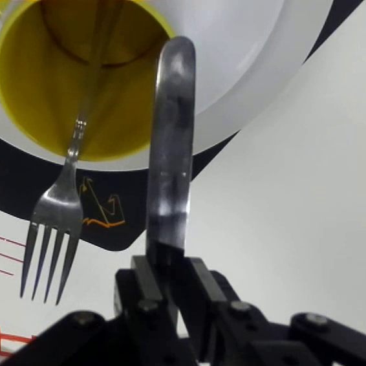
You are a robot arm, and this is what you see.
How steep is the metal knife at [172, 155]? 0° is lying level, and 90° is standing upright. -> 43°
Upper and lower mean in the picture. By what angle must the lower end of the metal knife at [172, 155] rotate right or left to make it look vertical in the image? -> Turn it right by 5°
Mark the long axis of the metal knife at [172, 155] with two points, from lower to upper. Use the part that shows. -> [163, 264] and [182, 36]
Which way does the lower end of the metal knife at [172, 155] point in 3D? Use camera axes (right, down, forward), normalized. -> x=-0.07, y=1.00, z=0.02
